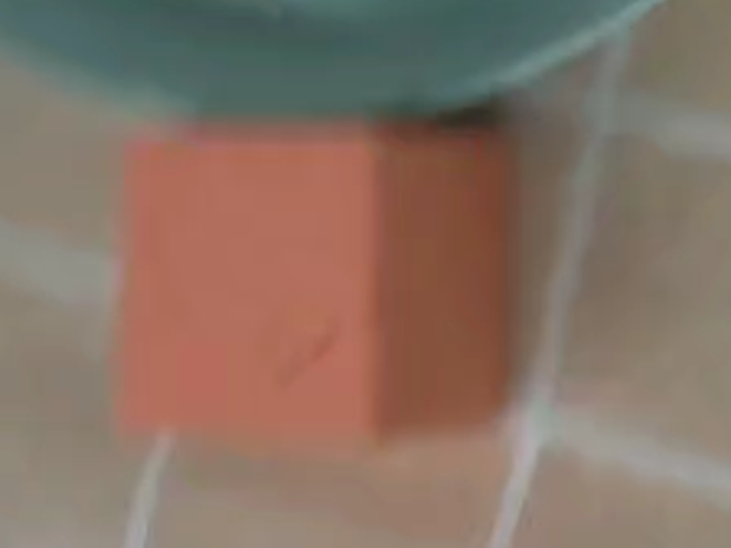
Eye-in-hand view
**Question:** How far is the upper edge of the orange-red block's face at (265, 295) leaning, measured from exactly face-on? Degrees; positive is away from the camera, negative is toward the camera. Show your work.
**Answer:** Normal (right, down, forward): x=-0.45, y=0.02, z=-0.89
Result: -1

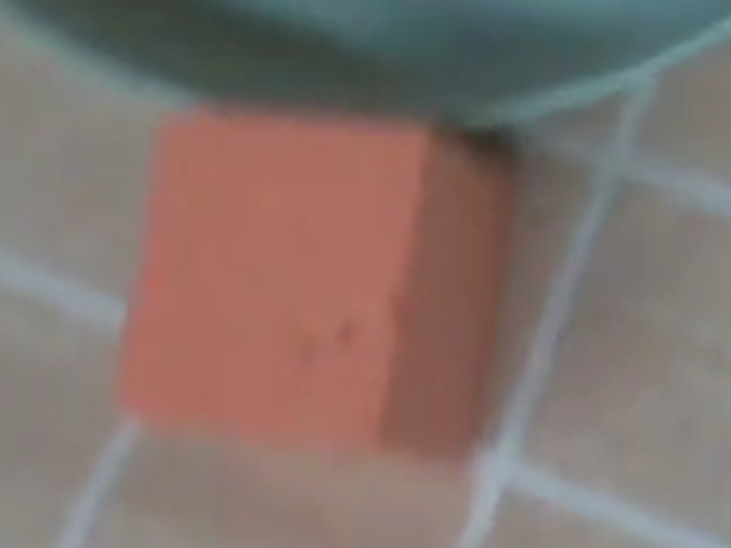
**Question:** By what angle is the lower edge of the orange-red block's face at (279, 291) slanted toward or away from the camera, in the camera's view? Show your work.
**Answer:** Normal (right, down, forward): x=-0.32, y=-0.09, z=-0.94
Result: 5° toward.

